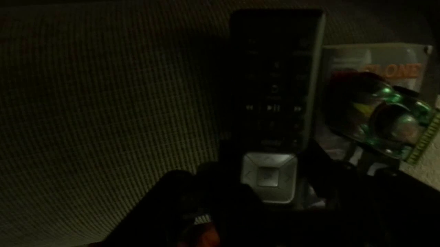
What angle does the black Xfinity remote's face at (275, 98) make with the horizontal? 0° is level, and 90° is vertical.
15 degrees

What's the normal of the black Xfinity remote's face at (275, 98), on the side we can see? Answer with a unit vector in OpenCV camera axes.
[-0.12, 0.22, -0.97]

